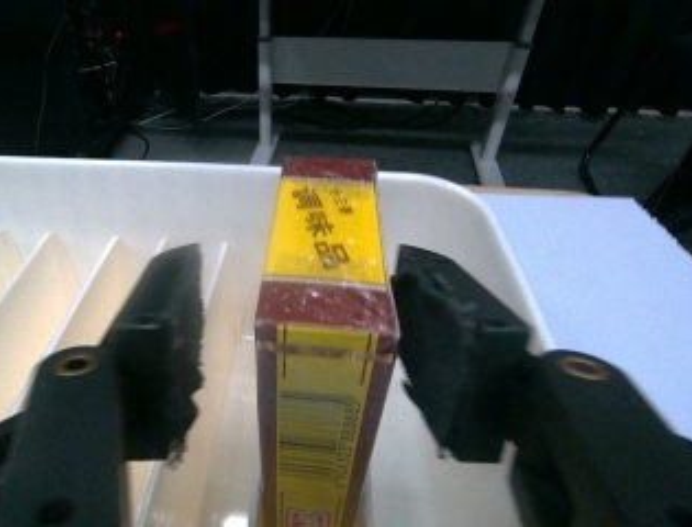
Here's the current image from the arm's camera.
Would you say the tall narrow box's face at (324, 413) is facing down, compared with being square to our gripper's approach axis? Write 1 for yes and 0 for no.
1
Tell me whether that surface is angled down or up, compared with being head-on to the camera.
Down.
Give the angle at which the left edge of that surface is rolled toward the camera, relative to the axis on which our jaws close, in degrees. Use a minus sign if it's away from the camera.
-7
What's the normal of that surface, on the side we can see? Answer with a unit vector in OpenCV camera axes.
[0.03, 0.61, -0.79]
